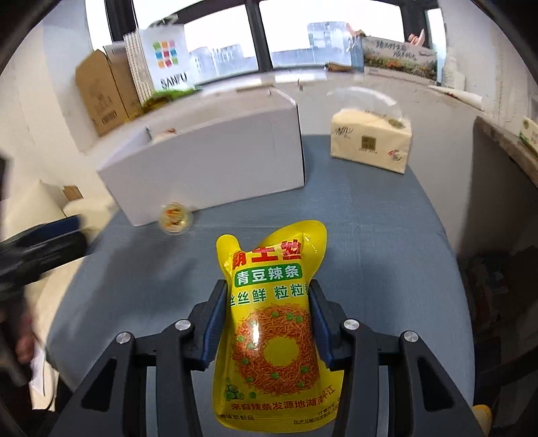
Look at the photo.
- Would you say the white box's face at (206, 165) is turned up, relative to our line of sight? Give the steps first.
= Normal (right, down, forward): [0.13, 0.66, -0.74]
Result: No.
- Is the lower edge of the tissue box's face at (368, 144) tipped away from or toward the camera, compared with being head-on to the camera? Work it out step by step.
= Normal (right, down, forward): [-0.53, 0.64, -0.56]
Result: Away.
